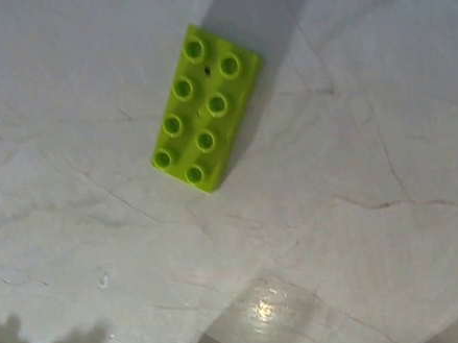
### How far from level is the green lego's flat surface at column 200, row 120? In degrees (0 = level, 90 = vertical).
2°

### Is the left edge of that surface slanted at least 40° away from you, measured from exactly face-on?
no

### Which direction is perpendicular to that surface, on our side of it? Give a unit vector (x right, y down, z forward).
(-0.34, 0.18, -0.92)

